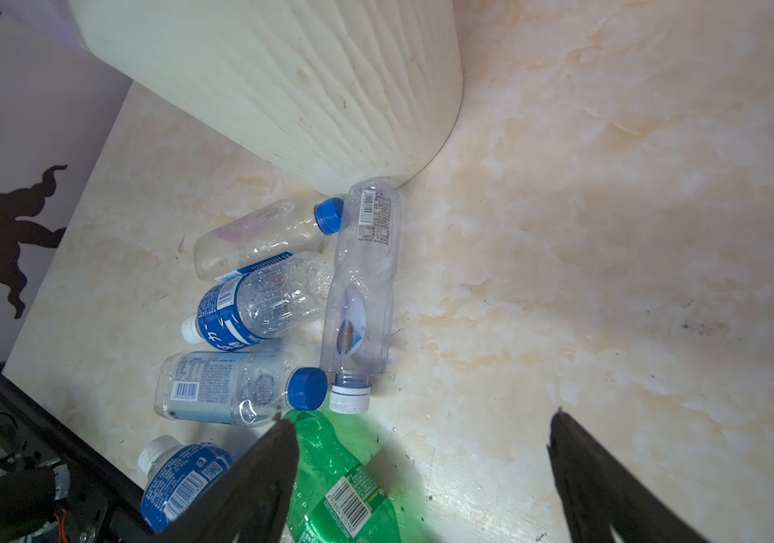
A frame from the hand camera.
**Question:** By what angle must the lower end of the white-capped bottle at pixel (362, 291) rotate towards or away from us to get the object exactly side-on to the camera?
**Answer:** Turn it 4 degrees away from us

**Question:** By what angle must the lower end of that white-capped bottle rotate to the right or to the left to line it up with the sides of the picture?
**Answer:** Turn it 9 degrees to the right

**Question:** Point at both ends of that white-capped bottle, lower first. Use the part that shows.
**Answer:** (343, 413) and (379, 179)

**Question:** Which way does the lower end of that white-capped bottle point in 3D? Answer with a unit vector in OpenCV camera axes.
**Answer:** [-0.14, 0.98, -0.14]

